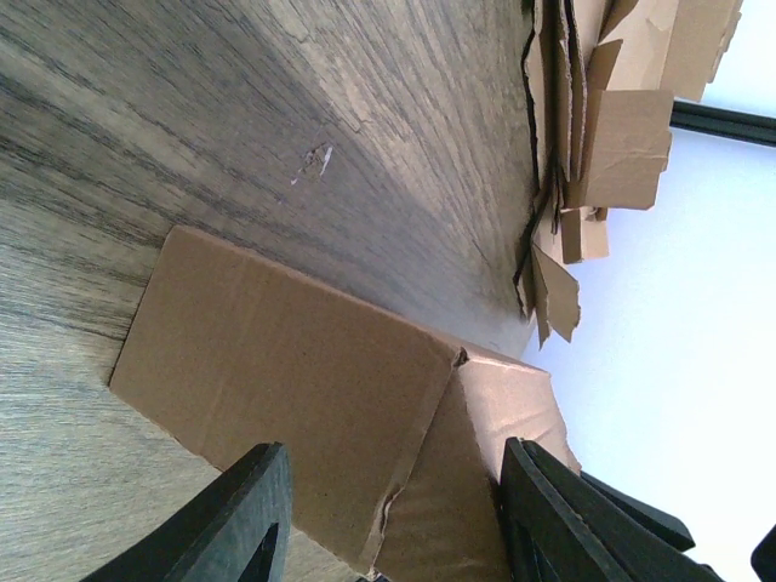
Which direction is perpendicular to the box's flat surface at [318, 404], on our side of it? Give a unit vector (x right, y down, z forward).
(-0.39, -0.18, -0.90)

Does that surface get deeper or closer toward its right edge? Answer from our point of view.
Closer

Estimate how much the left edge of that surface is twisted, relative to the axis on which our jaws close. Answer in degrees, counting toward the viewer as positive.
-22

